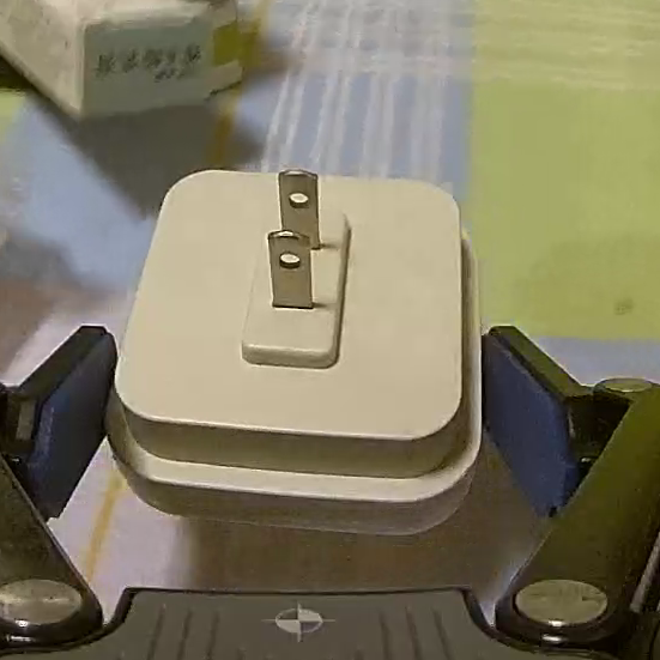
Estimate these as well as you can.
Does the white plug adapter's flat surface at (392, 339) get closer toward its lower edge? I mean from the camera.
Yes.
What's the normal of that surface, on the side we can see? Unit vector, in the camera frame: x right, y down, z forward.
(-0.01, -0.56, -0.83)
